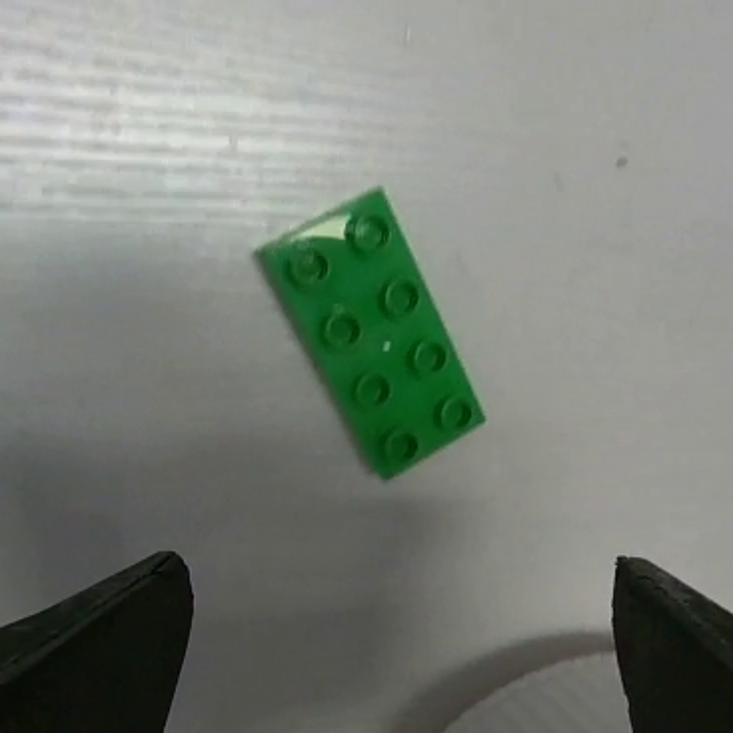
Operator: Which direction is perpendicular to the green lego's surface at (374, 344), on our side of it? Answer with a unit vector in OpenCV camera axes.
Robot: (0.23, 0.20, -0.95)
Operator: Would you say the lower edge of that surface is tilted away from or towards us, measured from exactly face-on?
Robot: Away.
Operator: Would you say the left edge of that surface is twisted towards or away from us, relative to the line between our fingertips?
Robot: Towards.
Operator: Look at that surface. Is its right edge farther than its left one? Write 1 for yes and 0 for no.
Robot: 1
